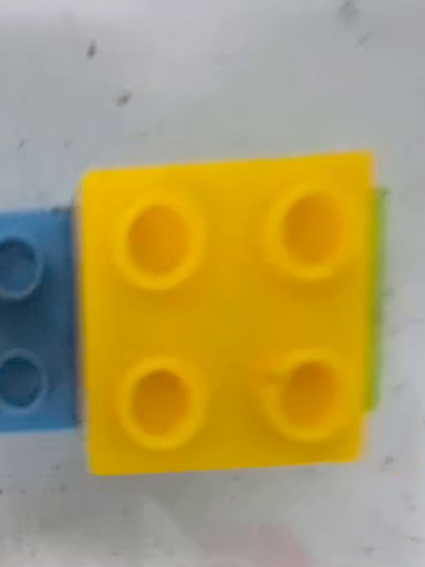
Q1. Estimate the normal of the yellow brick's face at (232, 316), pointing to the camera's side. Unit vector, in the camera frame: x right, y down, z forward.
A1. (0.15, -0.01, -0.99)

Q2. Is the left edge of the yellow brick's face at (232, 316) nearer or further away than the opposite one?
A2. nearer

